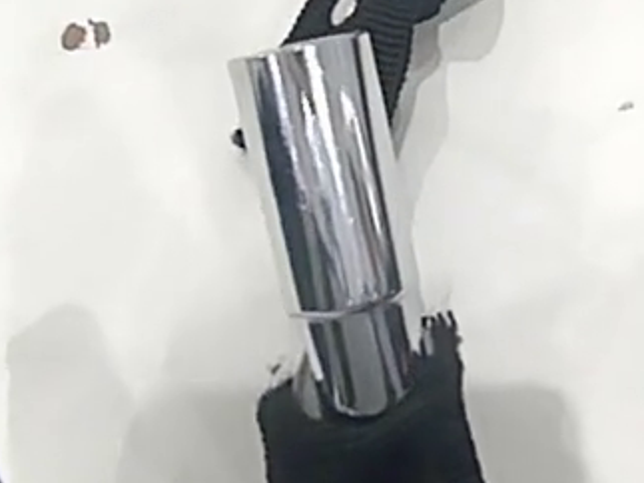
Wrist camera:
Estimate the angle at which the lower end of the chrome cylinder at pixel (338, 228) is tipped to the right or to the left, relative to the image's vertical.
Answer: Right by 11 deg.
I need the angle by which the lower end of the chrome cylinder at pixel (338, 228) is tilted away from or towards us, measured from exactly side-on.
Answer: Away by 3 deg.
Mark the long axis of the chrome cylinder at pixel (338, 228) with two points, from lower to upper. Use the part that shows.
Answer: (374, 415) and (302, 41)
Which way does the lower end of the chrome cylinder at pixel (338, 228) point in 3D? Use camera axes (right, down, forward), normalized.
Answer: [0.19, 0.98, 0.06]
